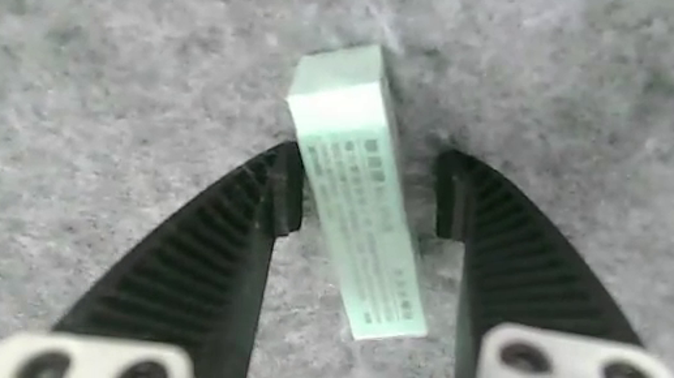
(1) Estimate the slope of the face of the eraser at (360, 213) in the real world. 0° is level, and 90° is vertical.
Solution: 1°
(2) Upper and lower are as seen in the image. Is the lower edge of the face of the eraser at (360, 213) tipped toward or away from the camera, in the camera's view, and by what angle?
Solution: away from the camera by 39°
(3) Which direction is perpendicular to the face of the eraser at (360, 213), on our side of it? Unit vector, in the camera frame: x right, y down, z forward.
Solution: [-0.04, 0.60, -0.80]
